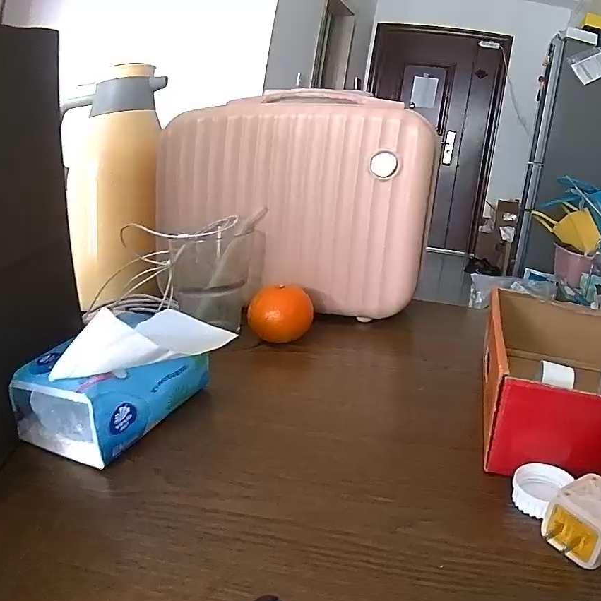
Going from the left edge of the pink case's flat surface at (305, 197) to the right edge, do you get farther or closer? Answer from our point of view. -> Closer.
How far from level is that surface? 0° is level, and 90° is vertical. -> 90 degrees.
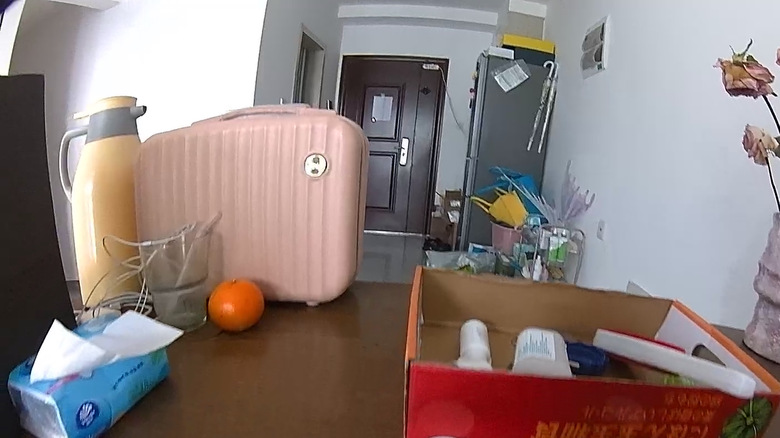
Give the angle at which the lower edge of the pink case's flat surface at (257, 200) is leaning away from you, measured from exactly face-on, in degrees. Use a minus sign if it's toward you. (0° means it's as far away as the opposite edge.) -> 8
